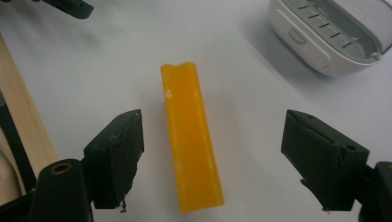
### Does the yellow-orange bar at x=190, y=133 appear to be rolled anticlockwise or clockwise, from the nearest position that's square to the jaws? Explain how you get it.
Ends: upper x=179, y=61; lower x=201, y=209
Axis, lower to upper (right, down, forward): [-0.15, -0.95, 0.26]
Fingers: [-0.01, -0.31, 0.95]
Result: Anticlockwise

